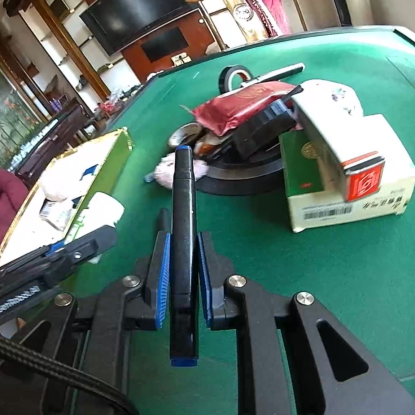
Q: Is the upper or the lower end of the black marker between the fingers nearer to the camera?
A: The lower end
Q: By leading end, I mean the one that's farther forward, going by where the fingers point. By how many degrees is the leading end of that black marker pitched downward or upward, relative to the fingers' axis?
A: 37 deg upward
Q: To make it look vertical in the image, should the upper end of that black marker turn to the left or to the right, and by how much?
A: 0 deg
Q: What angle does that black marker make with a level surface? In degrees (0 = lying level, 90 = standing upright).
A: 8 deg
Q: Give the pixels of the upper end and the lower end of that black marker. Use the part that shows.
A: (183,145) and (184,366)
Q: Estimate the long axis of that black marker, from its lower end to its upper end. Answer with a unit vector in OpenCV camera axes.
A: [-0.07, -0.85, 0.53]
